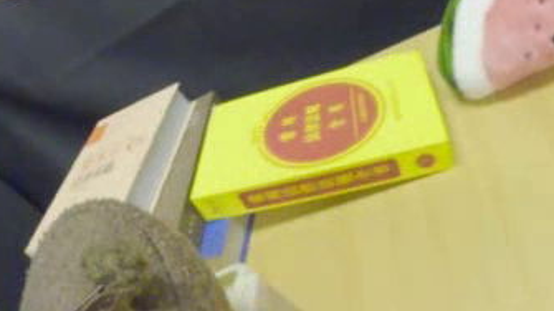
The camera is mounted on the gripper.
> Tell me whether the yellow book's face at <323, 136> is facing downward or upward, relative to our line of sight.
up
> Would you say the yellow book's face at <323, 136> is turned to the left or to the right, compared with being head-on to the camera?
left
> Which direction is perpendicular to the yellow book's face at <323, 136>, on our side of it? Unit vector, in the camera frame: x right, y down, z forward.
[-0.38, -0.67, -0.63]
